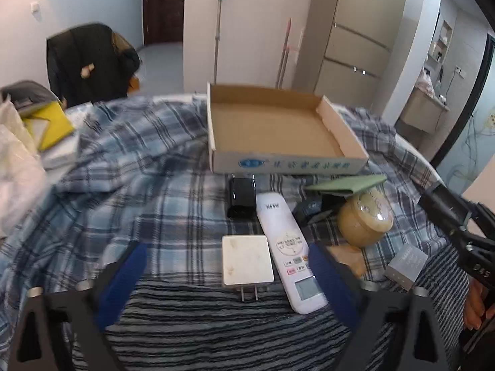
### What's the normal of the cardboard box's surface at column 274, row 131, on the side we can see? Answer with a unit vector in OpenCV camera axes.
(0.18, -0.57, -0.80)

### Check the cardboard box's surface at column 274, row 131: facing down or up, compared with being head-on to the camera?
up

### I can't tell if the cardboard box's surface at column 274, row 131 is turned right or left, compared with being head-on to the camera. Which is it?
right

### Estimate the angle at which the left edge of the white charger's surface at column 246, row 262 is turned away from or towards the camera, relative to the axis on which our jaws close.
5° towards the camera

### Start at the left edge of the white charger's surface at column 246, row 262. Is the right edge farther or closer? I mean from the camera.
farther

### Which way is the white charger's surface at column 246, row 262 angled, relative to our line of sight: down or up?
up

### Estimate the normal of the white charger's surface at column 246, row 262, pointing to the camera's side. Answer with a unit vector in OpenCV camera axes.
(0.18, -0.64, -0.75)

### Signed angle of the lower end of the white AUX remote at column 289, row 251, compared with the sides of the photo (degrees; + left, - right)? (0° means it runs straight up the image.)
-19

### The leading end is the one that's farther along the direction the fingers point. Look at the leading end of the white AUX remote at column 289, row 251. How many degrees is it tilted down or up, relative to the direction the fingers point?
30° up

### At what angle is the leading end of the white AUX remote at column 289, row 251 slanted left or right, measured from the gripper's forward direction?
10° left

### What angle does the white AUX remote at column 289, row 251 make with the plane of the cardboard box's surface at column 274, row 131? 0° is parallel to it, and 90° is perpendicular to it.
10°

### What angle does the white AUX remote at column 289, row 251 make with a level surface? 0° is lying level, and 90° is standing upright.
3°

